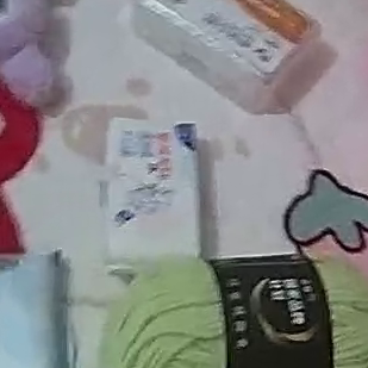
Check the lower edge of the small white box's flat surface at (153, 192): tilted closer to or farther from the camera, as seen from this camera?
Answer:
closer
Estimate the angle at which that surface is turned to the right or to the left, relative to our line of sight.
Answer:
10 degrees right
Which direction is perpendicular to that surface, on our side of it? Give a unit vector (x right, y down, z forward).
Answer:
(0.17, -0.54, -0.82)
